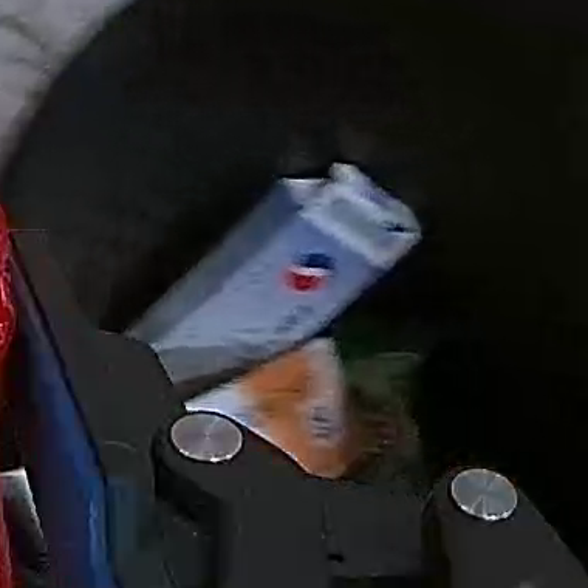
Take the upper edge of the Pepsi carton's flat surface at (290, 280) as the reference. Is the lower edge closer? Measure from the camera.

no

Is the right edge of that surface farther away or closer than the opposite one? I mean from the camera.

farther away

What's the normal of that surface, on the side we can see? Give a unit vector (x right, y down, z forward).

(0.18, 0.64, -0.75)

